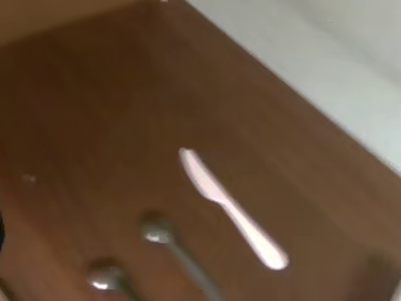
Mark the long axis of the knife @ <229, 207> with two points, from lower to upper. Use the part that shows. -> <284, 268> and <178, 151>
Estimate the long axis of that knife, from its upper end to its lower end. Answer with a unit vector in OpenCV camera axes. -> (0.65, 0.68, -0.33)
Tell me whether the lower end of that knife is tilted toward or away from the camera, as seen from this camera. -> Toward.
